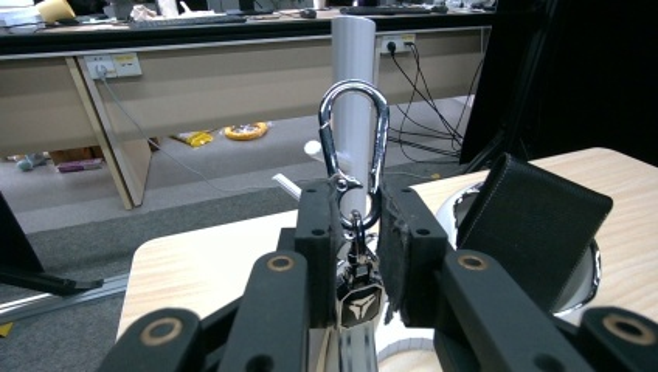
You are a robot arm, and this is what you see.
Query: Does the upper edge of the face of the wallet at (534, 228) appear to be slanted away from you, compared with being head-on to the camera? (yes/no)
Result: no
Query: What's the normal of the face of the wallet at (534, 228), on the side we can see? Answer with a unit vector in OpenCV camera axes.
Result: (-0.02, 0.16, -0.99)
